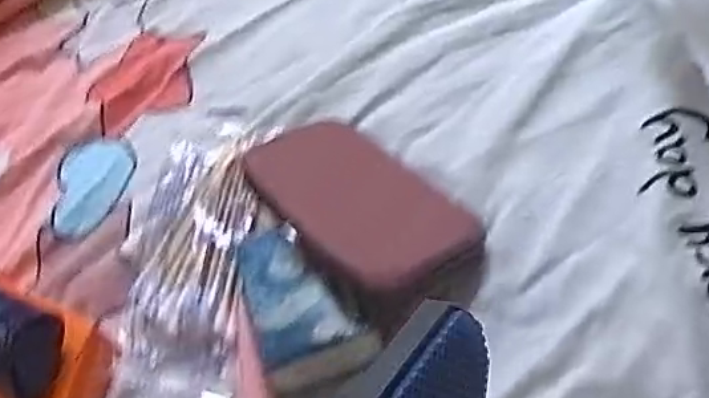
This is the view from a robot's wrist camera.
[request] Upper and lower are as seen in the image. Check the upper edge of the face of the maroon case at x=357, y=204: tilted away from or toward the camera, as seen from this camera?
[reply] away from the camera
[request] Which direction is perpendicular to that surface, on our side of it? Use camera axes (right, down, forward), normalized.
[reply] [-0.01, -0.80, -0.61]
